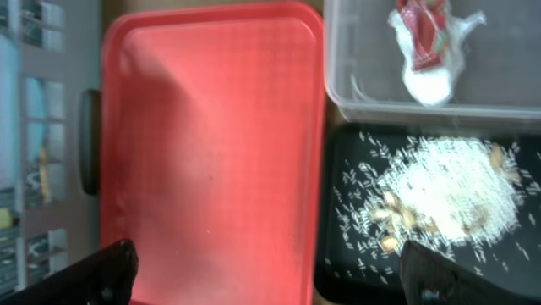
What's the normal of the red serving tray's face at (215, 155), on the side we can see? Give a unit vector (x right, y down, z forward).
x=-0.25, y=0.04, z=-0.97
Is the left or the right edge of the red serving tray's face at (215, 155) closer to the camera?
right
